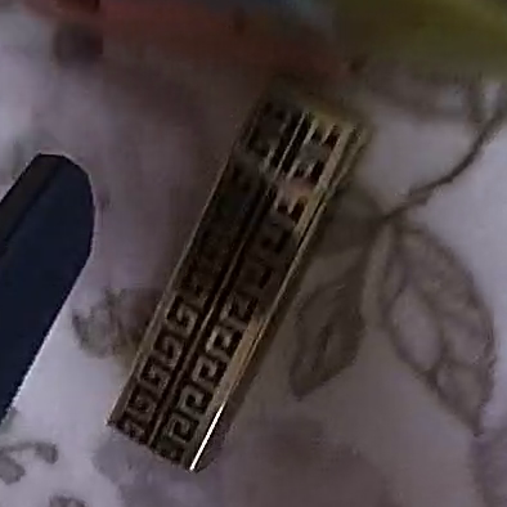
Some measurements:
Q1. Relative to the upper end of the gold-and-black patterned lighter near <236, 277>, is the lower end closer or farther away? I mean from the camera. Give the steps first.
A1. Ends: lower <158, 455>; upper <315, 96>
Axis, upper to lower (right, down, forward): (-0.39, 0.88, 0.27)
Result: Farther away

